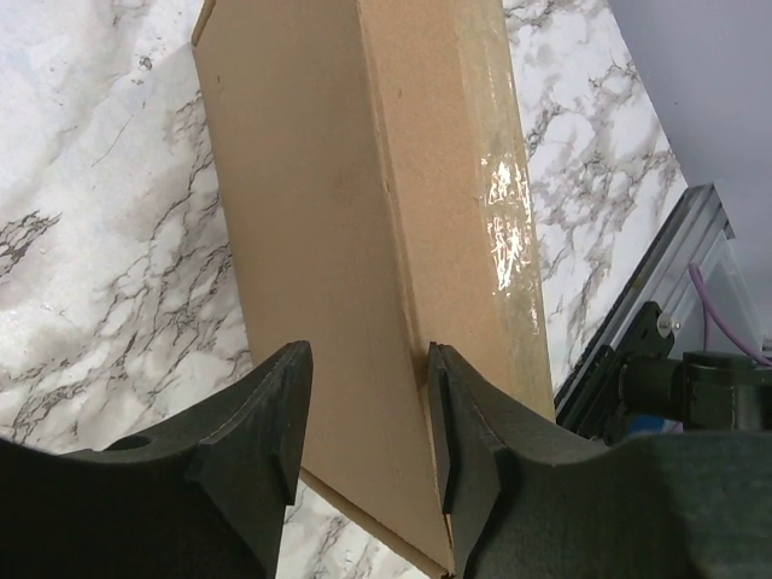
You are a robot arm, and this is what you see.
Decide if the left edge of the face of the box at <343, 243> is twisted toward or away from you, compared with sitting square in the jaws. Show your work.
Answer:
Normal (right, down, forward): x=-0.82, y=0.17, z=-0.54
Line between the fingertips: x=1.00, y=0.00, z=-0.01
Result: away
